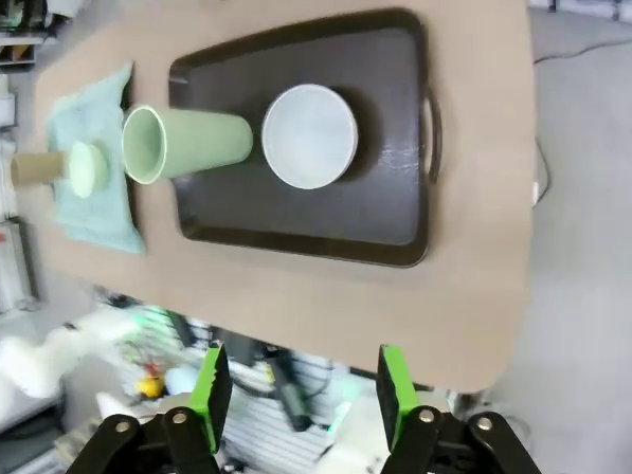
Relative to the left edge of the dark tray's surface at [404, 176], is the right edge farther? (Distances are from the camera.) no
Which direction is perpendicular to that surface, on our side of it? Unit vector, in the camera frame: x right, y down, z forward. [-0.48, 0.22, -0.85]
